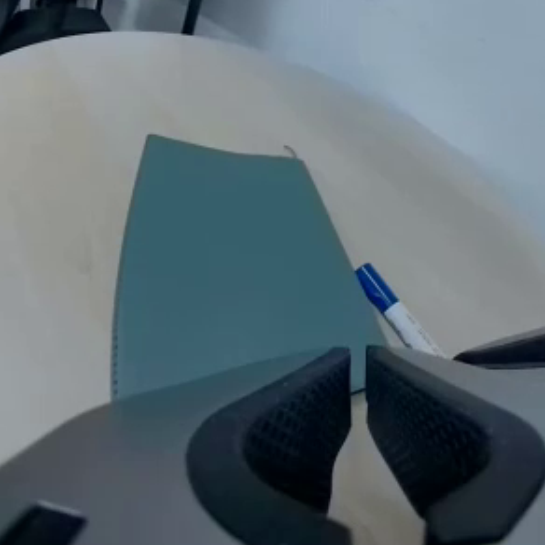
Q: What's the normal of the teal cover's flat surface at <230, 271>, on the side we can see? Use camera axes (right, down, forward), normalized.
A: x=0.24, y=-0.57, z=-0.79
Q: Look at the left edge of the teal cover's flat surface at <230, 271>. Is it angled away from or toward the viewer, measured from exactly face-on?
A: Toward.
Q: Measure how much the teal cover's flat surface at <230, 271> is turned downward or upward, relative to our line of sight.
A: 35° up.
